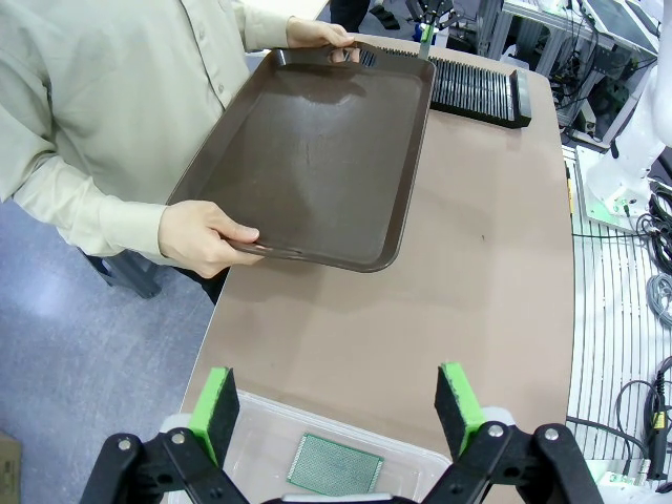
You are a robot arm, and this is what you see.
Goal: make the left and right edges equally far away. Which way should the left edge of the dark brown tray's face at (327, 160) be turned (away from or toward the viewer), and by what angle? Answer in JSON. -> {"turn": "toward", "degrees": 10}
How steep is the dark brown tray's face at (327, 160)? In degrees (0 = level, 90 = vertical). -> 5 degrees
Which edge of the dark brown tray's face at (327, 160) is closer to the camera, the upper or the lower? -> lower
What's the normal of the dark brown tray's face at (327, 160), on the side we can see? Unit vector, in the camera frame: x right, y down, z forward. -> x=-0.11, y=-0.44, z=-0.89
